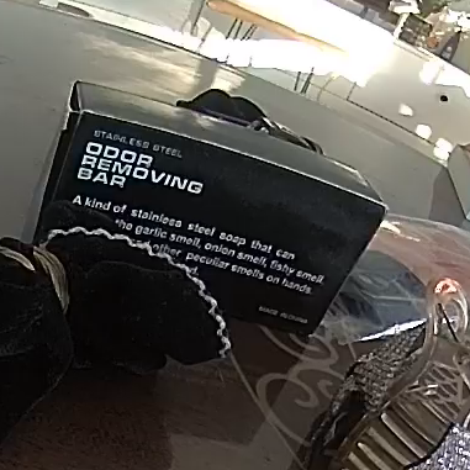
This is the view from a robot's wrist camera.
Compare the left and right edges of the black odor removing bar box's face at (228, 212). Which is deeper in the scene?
right
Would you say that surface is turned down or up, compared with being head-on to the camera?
down
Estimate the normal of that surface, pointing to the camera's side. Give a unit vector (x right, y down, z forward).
[0.21, 0.47, -0.86]
